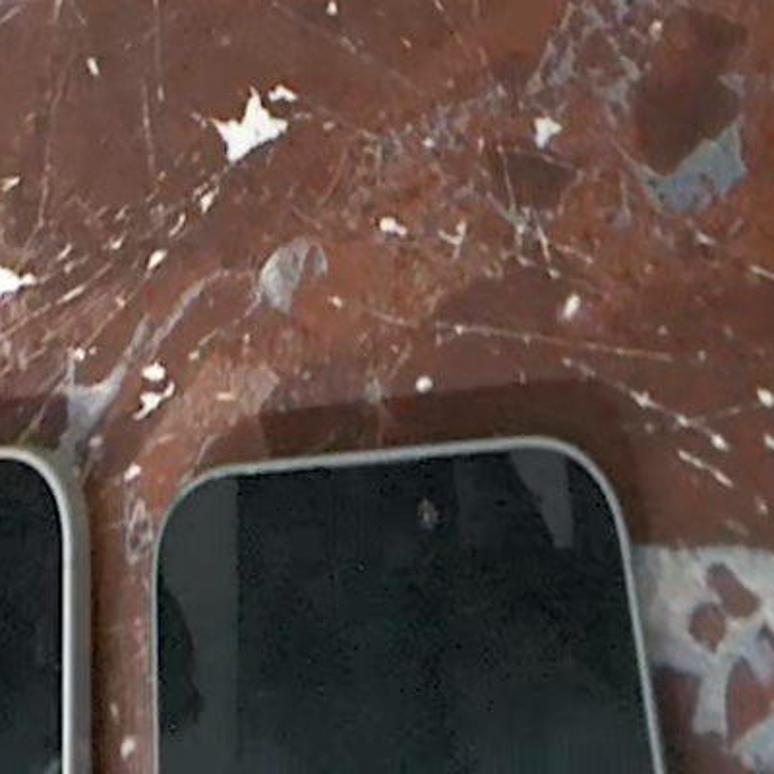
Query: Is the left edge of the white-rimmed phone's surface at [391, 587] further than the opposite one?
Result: yes
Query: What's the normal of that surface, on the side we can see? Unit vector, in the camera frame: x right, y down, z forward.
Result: [-0.24, 0.06, -0.97]
